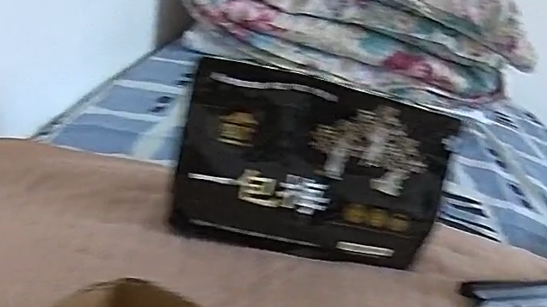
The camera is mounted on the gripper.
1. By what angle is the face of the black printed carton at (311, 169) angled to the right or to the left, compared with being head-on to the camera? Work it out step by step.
Normal (right, down, forward): (0.10, 0.15, -0.98)
Result: Right by 10°.
